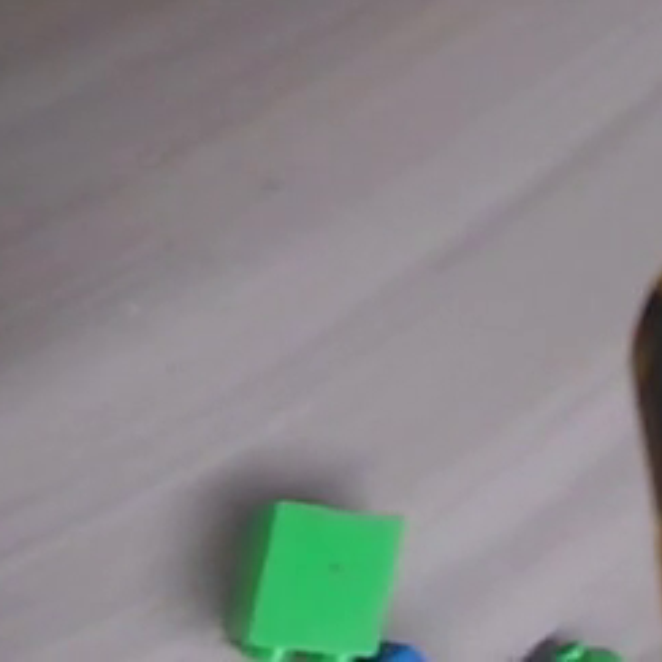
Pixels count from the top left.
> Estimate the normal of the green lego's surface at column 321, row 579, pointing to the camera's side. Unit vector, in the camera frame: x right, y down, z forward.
[0.22, -0.21, -0.95]
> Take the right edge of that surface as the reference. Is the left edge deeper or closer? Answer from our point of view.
Closer.
